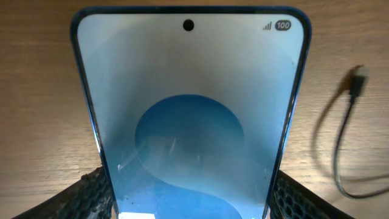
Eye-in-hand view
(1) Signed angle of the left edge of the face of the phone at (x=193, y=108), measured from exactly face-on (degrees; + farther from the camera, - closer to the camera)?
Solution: 3
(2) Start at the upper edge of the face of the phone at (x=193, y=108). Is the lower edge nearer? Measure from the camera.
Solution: no
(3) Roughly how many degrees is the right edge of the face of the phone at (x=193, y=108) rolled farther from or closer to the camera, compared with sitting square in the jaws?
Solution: 2° closer to the camera
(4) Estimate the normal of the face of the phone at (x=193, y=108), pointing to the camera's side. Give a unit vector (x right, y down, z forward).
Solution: [-0.05, 0.41, -0.91]
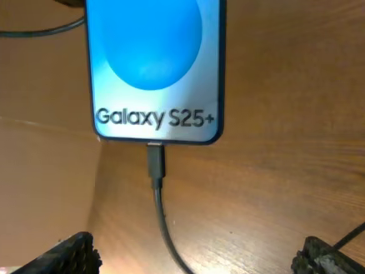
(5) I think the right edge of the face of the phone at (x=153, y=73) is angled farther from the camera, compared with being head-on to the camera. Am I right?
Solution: no
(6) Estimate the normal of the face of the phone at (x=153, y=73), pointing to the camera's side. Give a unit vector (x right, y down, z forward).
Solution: [-0.28, 0.12, -0.95]
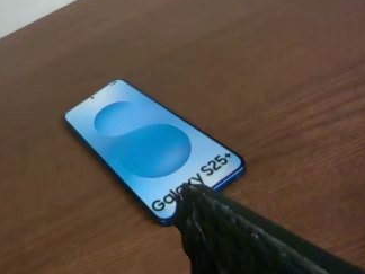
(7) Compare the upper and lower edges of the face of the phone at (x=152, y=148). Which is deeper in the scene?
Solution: the upper edge
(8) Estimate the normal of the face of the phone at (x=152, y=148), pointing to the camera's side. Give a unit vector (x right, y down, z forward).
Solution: [-0.20, -0.66, -0.73]
